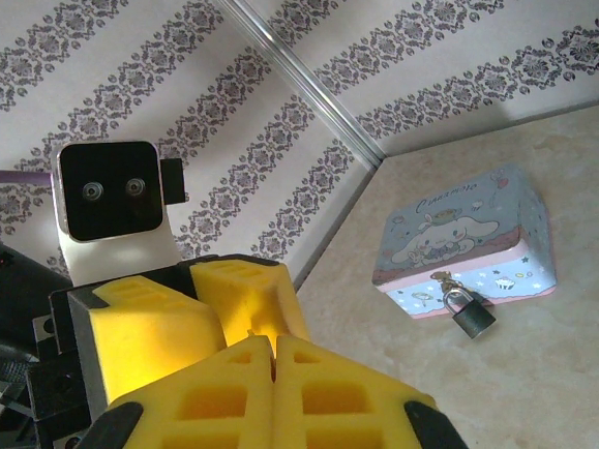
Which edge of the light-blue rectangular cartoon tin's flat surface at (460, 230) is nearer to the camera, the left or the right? the right edge
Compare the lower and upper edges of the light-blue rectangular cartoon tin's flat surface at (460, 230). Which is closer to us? the lower edge
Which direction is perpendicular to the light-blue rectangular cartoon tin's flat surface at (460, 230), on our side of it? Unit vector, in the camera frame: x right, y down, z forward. x=-0.69, y=-0.62, z=-0.37
